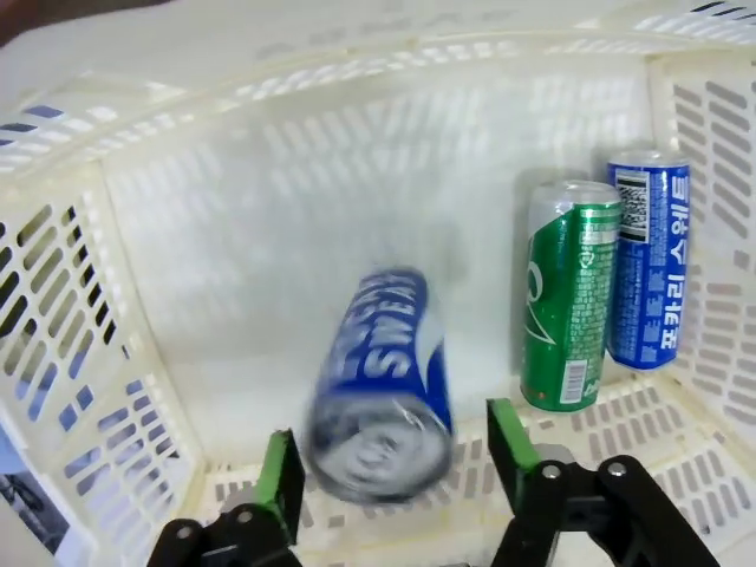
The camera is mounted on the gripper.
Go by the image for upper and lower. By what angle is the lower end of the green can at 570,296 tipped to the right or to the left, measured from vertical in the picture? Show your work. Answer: Ends: lower 558,411; upper 573,180
Result: To the left by 4°.
